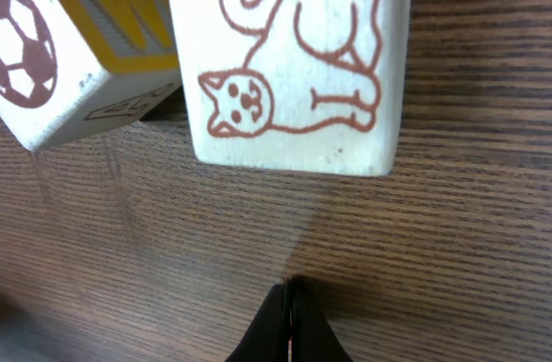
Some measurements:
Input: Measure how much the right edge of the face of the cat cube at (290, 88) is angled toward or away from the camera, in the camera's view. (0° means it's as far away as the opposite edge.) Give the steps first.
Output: Normal (right, down, forward): x=-0.36, y=0.36, z=-0.86
Result: 19 degrees toward the camera
